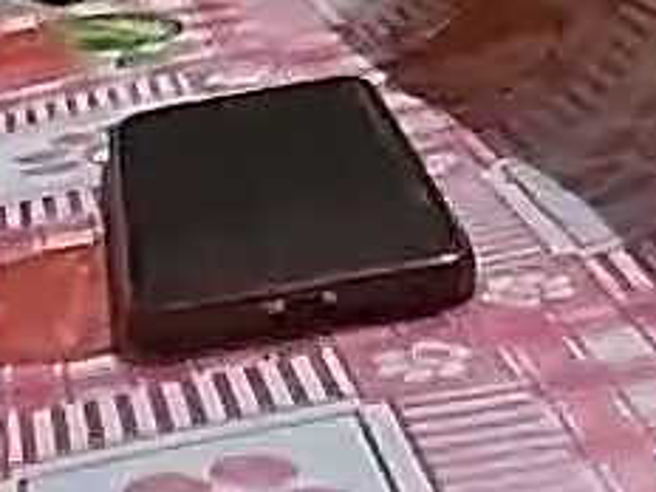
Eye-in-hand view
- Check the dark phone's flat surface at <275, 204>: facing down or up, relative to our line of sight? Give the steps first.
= Normal (right, down, forward): [-0.13, -0.92, -0.37]
Result: up
